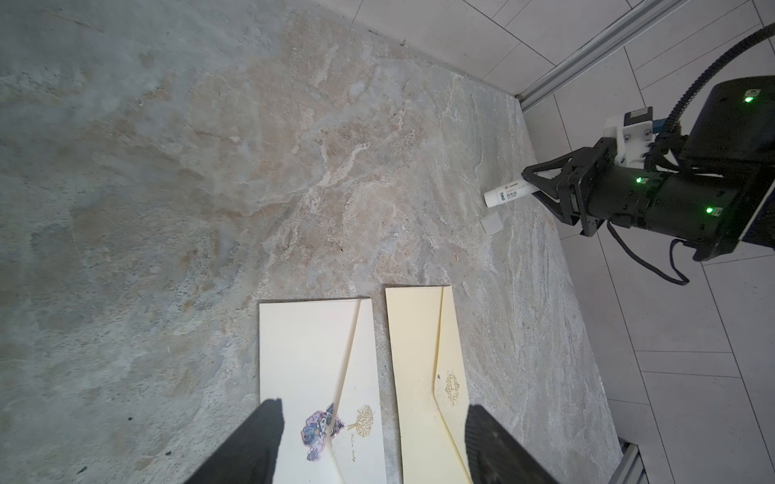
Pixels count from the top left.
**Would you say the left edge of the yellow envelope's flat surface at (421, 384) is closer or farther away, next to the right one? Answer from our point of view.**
closer

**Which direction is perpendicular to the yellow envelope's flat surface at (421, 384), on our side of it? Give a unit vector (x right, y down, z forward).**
x=0.58, y=-0.27, z=-0.77

